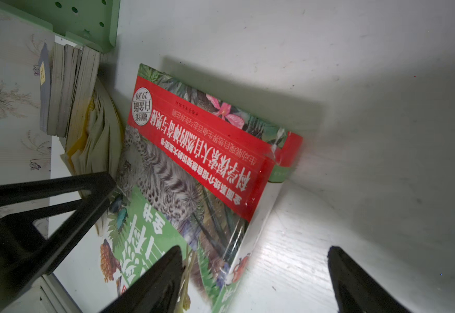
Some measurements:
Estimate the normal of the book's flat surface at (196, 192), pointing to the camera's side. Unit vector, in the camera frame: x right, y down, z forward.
x=-0.62, y=0.00, z=-0.79
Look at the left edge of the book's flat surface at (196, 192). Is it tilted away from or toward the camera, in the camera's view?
away from the camera
